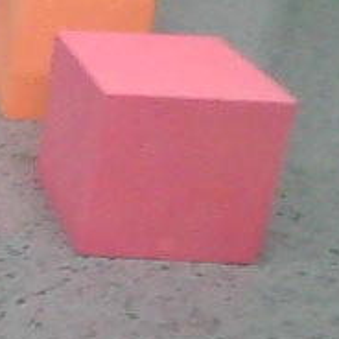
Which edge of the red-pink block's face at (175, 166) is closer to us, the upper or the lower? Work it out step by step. Normal (right, down, forward): x=0.30, y=0.46, z=-0.84
Result: upper
